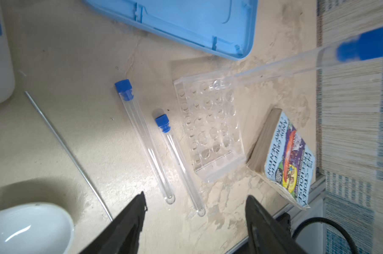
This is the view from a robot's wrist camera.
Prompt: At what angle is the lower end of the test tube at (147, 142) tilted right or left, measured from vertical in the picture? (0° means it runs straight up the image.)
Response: right by 22°

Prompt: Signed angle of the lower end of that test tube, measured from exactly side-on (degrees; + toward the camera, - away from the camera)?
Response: -17

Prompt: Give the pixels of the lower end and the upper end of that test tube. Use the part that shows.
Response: (172, 203) and (121, 80)

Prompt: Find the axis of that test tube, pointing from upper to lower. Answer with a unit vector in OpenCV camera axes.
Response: (0.31, 0.91, 0.27)

